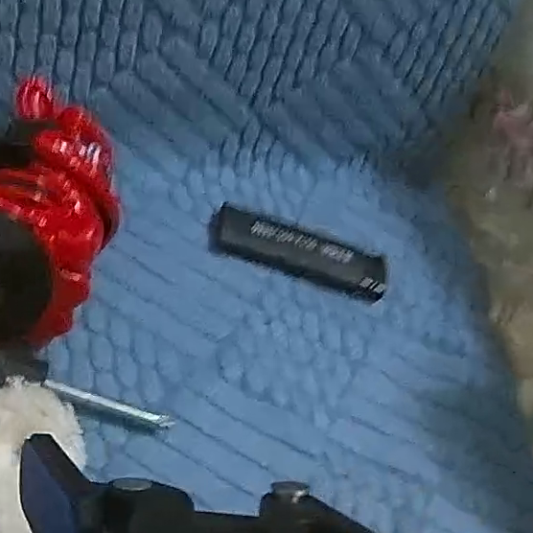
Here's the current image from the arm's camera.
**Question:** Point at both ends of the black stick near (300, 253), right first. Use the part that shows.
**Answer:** (388, 285) and (210, 223)

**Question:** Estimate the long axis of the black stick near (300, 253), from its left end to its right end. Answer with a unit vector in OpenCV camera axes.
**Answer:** (0.94, 0.30, 0.17)

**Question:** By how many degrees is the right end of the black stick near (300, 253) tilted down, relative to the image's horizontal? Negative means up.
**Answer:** 19

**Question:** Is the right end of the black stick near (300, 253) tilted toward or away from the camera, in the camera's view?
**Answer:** Away

